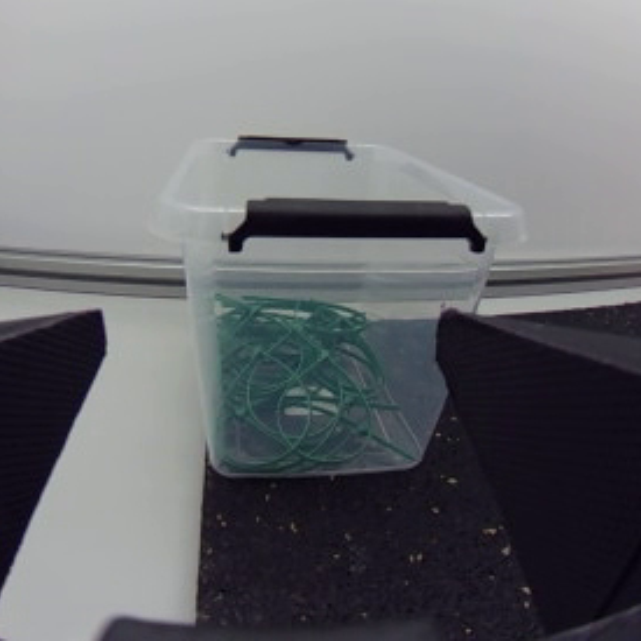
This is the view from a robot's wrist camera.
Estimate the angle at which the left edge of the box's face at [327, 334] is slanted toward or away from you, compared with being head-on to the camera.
12 degrees toward.
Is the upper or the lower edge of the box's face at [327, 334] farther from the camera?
Lower.
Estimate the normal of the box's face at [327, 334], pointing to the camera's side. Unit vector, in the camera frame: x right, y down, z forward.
[0.15, 0.58, -0.80]
